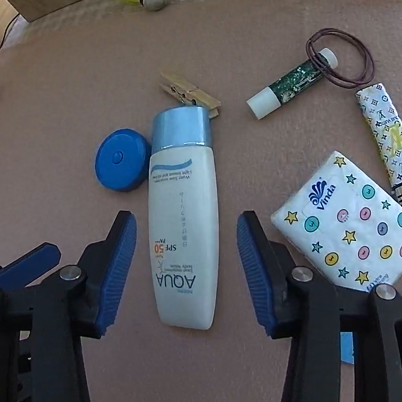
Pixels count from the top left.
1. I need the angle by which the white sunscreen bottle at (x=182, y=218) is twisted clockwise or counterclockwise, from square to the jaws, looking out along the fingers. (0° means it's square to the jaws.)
3° CCW.
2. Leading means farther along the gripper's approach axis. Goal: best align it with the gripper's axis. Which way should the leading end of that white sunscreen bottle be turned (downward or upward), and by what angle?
Turn it 56° down.
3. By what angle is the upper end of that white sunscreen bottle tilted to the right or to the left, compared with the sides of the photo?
2° left.
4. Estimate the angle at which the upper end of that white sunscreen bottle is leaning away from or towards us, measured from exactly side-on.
5° away.
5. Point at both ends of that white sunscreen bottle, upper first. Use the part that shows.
(x=178, y=104) and (x=187, y=330)
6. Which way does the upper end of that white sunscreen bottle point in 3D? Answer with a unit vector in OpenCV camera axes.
(-0.05, -0.99, 0.13)
